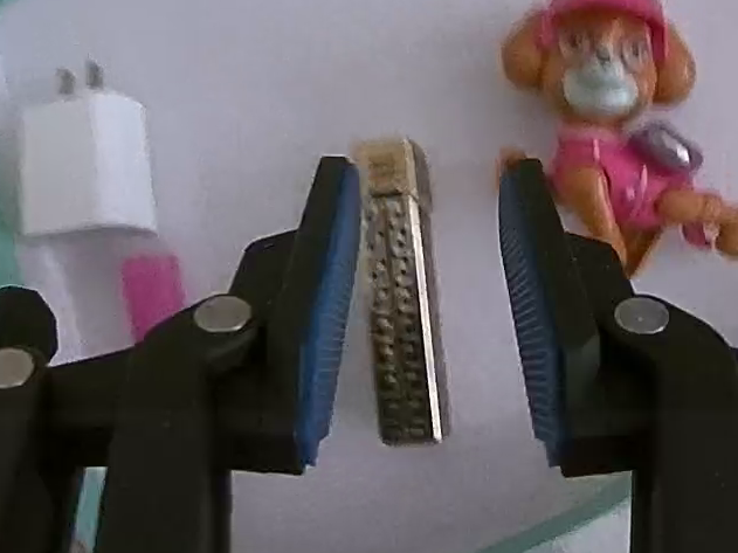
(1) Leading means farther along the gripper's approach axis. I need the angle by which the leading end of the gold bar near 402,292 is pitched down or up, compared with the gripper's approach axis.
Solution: 50 deg up
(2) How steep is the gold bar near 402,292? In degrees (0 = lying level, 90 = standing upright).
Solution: 1 deg
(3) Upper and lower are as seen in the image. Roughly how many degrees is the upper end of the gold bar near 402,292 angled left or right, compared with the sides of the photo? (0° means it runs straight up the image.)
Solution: 3 deg left
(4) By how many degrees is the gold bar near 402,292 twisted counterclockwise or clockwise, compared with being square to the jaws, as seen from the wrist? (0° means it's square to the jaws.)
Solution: 5 deg counterclockwise
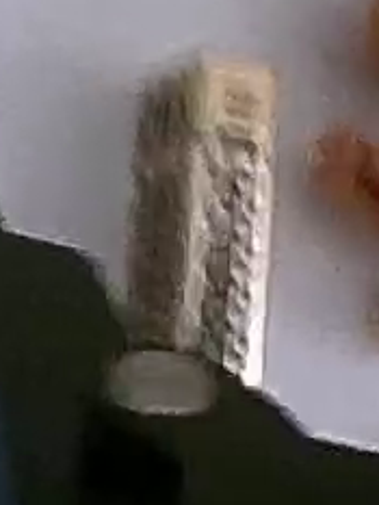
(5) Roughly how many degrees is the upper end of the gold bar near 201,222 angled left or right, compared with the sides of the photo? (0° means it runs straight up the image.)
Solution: 1 deg right
